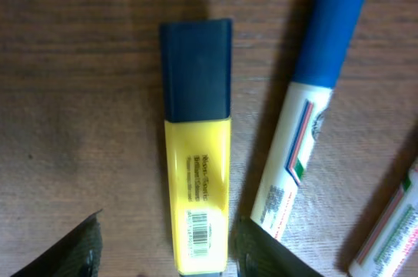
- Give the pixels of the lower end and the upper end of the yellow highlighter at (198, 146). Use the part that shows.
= (200, 276) and (196, 21)
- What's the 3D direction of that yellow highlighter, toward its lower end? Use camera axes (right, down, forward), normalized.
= x=0.00, y=0.93, z=0.36
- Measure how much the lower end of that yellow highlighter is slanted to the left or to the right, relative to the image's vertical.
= 1 degree right.
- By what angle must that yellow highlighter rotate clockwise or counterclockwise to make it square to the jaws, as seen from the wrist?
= Turn it 3 degrees CW.
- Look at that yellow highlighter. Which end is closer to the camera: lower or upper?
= Upper.
